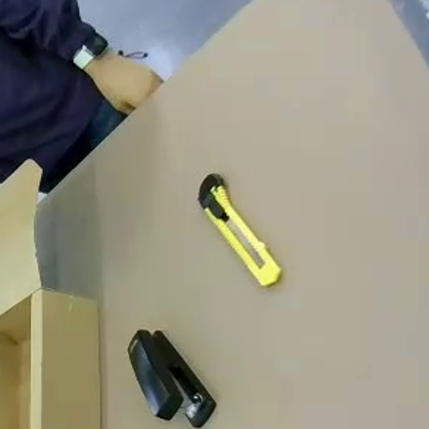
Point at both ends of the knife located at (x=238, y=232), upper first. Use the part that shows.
(x=199, y=181) and (x=274, y=285)
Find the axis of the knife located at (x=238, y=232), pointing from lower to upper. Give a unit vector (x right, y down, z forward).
[-0.46, -0.61, 0.64]
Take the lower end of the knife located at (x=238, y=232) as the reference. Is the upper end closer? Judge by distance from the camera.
No.
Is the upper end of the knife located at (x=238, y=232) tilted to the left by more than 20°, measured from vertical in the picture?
Yes.
